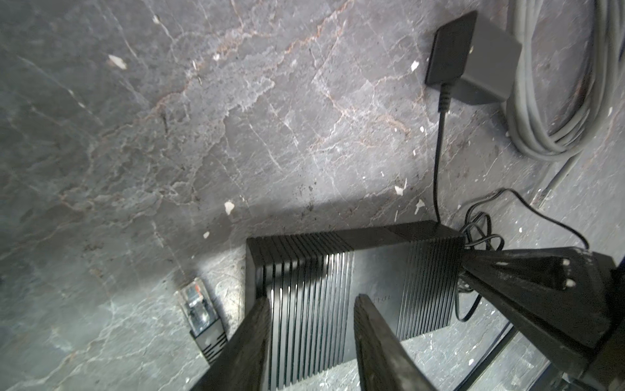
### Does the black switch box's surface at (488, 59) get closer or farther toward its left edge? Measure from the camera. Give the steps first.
Normal (right, down, forward): x=0.37, y=0.20, z=-0.91
Result: closer

